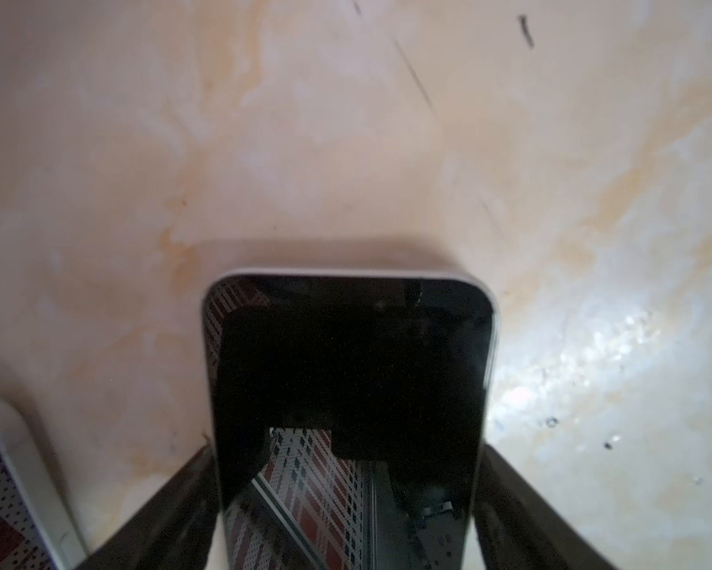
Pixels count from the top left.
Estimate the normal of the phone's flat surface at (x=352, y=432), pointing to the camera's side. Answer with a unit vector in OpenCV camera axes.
[-0.01, 0.26, -0.96]
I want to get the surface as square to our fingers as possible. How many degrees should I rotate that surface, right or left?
Turn it right by 3°.
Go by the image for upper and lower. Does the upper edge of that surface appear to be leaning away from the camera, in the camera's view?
Nope.
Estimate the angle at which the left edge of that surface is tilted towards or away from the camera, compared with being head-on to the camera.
Away from the camera by 2°.
